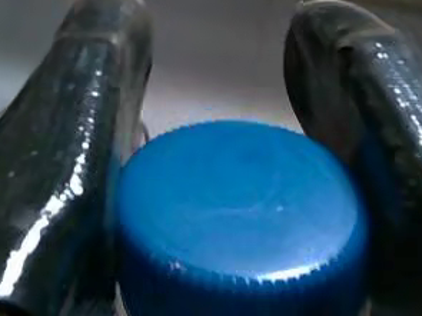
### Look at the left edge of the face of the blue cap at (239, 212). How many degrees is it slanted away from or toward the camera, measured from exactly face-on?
4 degrees toward the camera

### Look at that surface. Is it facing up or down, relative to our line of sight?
up

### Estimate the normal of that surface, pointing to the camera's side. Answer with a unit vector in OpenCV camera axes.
(0.03, -0.68, -0.73)

